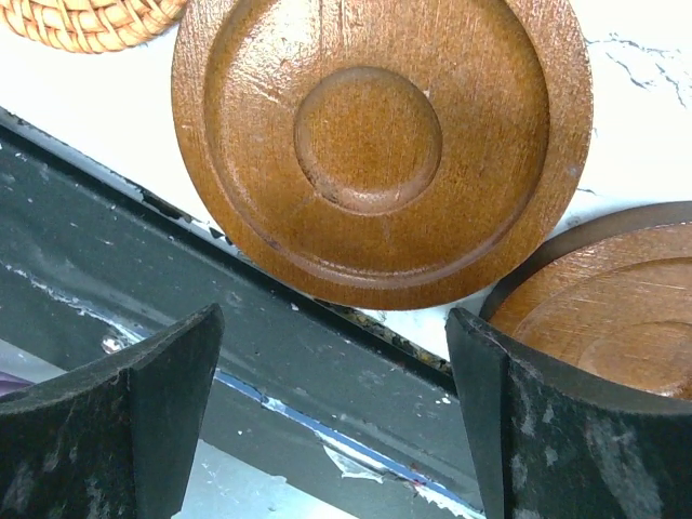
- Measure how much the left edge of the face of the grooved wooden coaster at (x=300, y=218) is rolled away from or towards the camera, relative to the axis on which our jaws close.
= away by 13 degrees
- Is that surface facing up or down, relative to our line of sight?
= down
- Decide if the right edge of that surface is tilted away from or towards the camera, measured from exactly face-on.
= towards
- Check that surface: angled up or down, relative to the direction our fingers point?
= up
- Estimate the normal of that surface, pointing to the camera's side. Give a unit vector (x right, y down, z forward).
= (-0.23, 0.51, -0.83)
